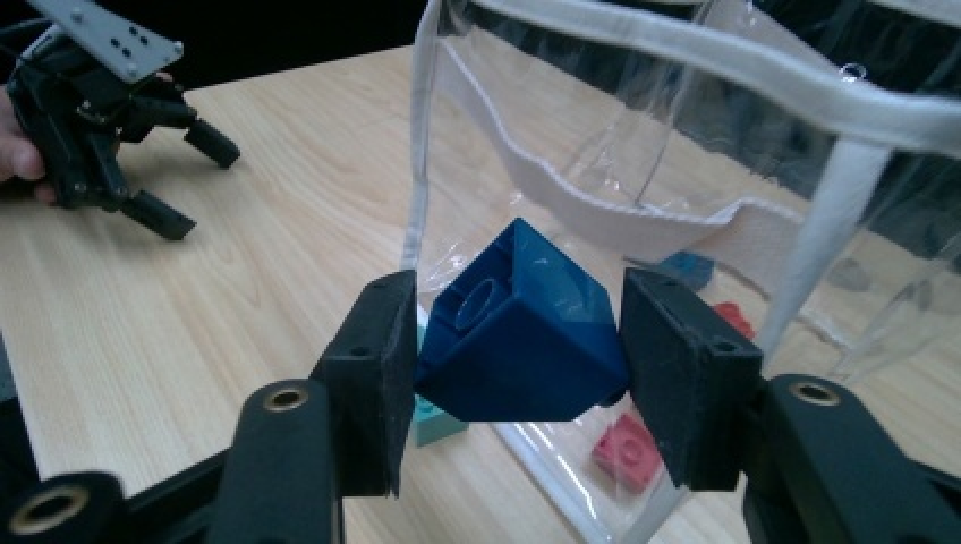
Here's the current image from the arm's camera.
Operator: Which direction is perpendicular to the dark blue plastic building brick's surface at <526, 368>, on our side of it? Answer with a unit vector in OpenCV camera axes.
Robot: x=-0.06, y=0.48, z=-0.87
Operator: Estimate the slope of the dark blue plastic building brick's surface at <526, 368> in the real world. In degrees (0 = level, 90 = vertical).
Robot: 75°
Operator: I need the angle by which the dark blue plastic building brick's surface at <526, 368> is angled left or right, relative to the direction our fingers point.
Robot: 4° left
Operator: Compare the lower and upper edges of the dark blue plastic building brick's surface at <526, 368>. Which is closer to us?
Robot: the upper edge
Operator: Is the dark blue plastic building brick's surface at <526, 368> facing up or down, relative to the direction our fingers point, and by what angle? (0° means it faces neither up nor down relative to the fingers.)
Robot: 11° down
